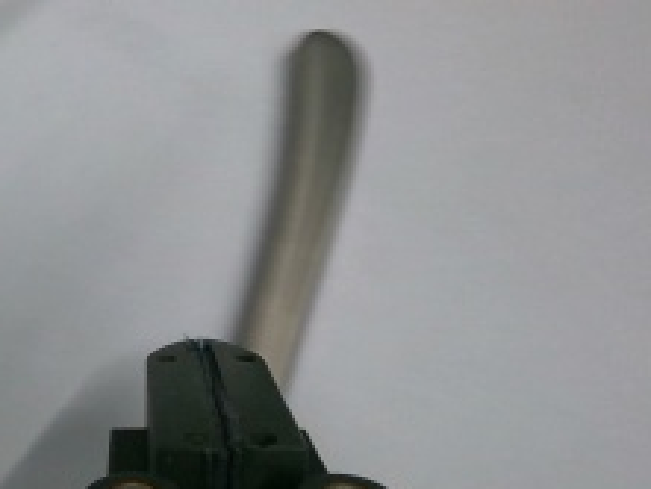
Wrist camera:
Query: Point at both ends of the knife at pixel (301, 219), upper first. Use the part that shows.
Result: (348, 35) and (259, 382)
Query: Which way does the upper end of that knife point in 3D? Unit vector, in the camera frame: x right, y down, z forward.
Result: (0.17, -0.80, 0.57)
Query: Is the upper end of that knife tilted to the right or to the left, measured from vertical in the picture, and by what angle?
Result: To the right by 14 degrees.
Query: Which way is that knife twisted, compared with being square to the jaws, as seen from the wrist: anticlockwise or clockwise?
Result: Clockwise.
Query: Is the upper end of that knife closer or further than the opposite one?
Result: Further.
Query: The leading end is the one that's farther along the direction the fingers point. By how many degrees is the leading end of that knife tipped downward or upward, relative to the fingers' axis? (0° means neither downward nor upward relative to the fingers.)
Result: Upward by 50 degrees.
